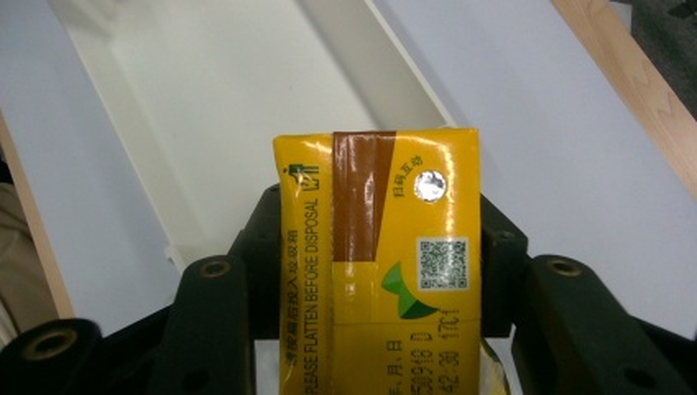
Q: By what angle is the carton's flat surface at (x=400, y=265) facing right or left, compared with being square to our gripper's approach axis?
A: 0 degrees
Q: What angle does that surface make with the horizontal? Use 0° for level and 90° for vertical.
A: 11 degrees
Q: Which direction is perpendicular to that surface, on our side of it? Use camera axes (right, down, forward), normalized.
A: x=0.01, y=-0.01, z=-1.00
